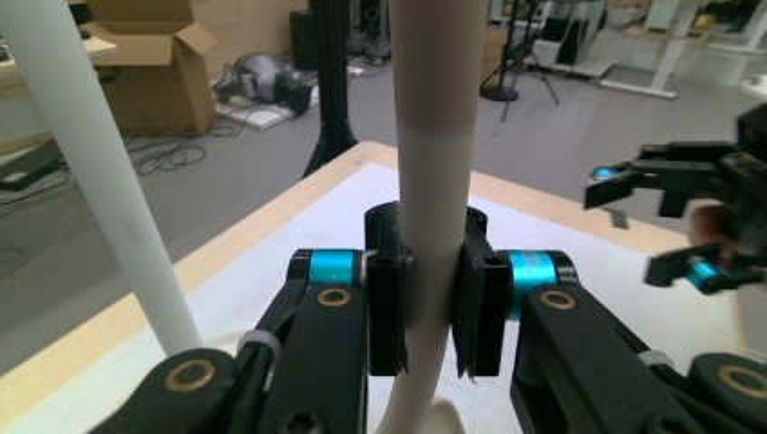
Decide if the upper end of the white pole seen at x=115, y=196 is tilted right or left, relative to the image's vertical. Left.
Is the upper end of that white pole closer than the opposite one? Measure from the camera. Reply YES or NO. YES
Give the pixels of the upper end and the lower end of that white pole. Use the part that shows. x=21, y=0 and x=187, y=351
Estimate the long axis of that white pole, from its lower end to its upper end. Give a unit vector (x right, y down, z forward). x=0.01, y=-0.81, z=-0.58
